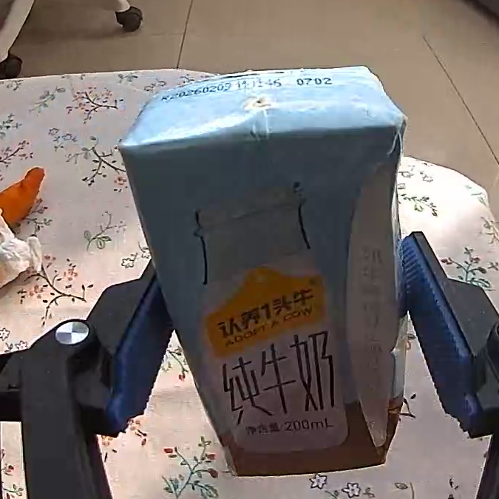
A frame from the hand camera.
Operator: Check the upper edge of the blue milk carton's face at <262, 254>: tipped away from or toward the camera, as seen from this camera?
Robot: Toward the camera.
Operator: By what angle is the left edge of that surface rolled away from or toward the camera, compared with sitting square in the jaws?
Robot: 4° toward the camera.
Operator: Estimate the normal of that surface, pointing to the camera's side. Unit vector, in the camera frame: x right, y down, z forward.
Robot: [-0.02, 0.49, -0.87]
